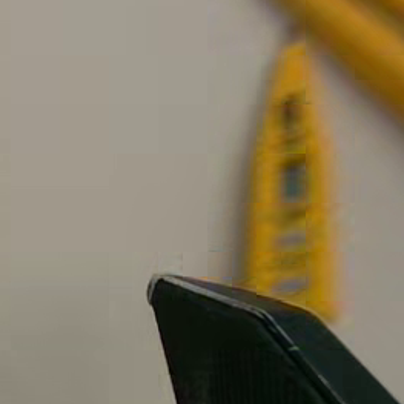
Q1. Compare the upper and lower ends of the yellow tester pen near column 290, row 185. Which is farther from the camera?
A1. upper

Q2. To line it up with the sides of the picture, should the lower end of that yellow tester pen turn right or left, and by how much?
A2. turn it right by 1°

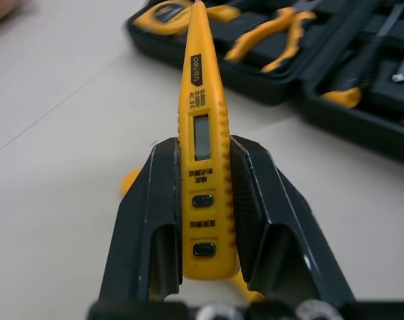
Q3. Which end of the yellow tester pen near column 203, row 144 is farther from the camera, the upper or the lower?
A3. upper

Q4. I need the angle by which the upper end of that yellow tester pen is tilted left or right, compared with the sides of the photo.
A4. left by 2°

